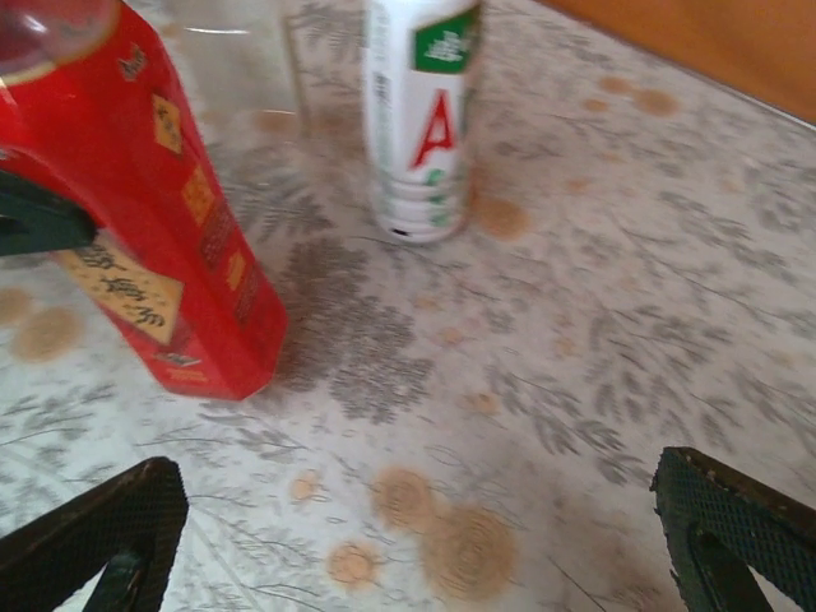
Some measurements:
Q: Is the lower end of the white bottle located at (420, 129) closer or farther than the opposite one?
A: farther
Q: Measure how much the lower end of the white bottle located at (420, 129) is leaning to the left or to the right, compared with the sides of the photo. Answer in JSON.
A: {"direction": "none", "degrees": 0}
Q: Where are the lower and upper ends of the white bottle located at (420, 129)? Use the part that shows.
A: (420, 241) and (421, 0)
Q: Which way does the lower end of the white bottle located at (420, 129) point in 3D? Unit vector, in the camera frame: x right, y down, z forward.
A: (0.02, 0.58, 0.81)
